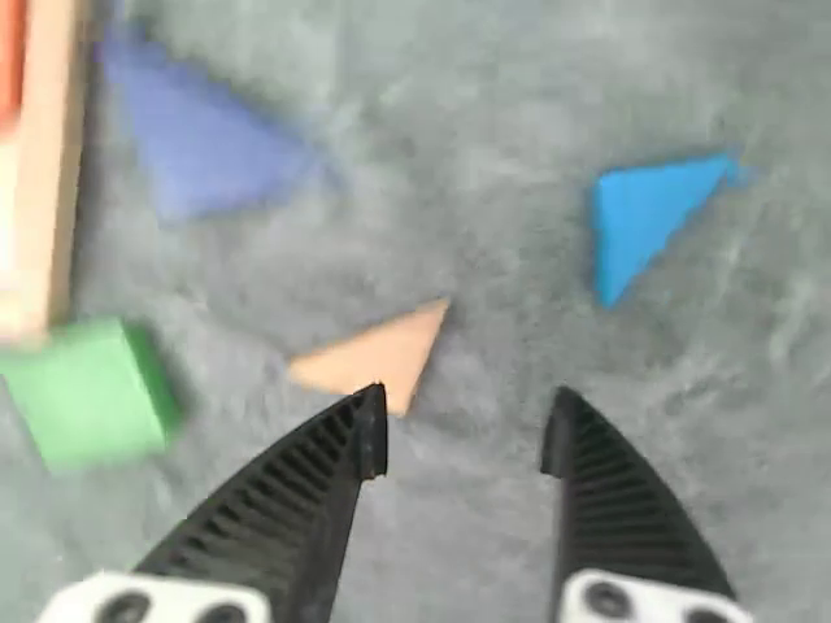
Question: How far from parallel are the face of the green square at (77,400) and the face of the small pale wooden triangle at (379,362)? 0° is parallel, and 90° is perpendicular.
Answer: 2°

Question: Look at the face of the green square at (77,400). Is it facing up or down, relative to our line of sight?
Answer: Down

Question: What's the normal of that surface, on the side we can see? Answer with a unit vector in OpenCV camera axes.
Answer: (0.02, 0.23, -0.97)

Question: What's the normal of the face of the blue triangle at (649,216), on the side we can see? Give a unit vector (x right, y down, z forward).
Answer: (0.07, 0.25, -0.97)

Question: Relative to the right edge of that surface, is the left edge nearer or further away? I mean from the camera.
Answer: Nearer

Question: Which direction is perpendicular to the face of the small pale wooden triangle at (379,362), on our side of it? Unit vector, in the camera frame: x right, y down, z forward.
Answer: (0.00, 0.19, -0.98)

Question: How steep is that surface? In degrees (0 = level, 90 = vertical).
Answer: 4°

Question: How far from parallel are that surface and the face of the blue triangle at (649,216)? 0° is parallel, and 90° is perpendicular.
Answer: 5°

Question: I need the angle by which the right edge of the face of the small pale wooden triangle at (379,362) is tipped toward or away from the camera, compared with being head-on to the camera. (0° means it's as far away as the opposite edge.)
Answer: 3° toward

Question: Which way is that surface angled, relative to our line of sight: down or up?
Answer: Down

